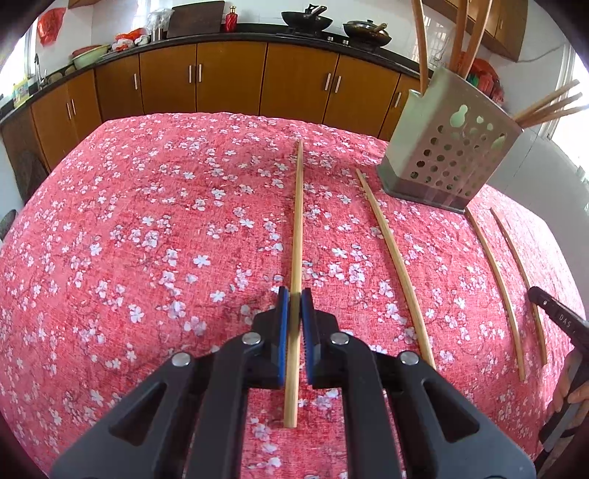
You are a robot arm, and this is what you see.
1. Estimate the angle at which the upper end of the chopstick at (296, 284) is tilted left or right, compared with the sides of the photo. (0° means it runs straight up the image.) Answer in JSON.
{"direction": "right", "degrees": 2}
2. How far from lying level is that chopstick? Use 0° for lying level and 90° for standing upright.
0°
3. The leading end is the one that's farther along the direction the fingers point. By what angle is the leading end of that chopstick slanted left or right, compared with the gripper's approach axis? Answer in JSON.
{"direction": "right", "degrees": 3}
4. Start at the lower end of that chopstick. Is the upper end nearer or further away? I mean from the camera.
Further away
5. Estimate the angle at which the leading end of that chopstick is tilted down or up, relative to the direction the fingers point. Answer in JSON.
{"direction": "up", "degrees": 36}
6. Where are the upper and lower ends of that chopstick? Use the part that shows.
(300, 138) and (290, 427)
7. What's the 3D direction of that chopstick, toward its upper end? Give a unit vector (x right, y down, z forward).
x=0.03, y=-0.78, z=0.63
